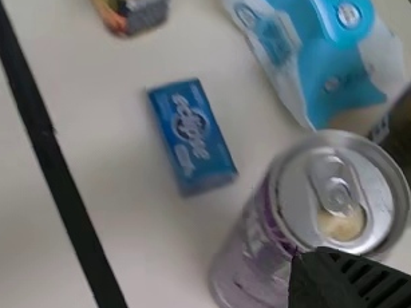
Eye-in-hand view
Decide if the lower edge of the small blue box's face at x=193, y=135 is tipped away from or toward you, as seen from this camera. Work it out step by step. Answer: Normal (right, down, forward): [0.12, -0.44, -0.89]
Result: toward
